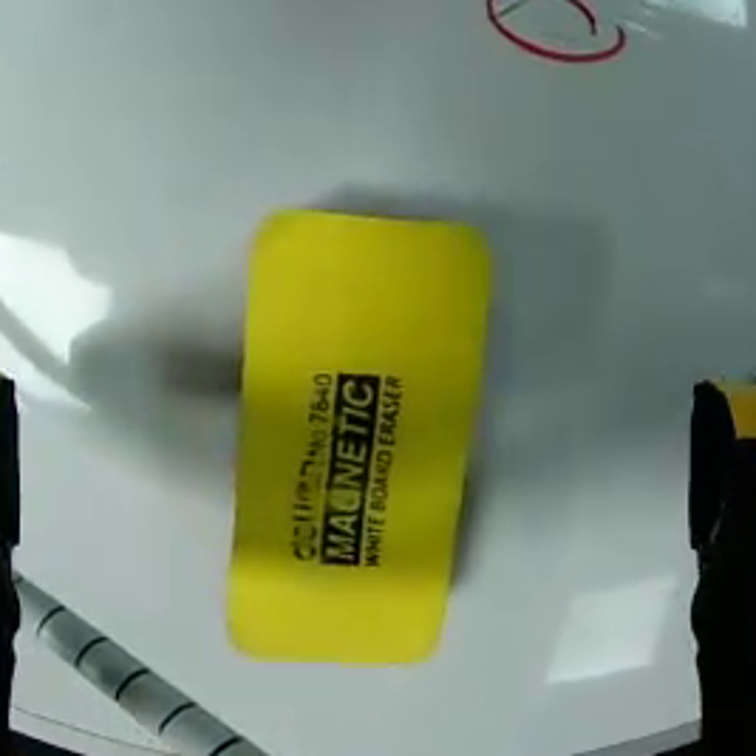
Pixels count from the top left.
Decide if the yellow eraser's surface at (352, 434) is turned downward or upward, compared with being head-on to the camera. down
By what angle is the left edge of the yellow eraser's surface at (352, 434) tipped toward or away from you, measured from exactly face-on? toward by 3°
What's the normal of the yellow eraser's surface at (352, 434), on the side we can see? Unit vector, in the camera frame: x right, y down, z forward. [0.08, 0.24, -0.97]
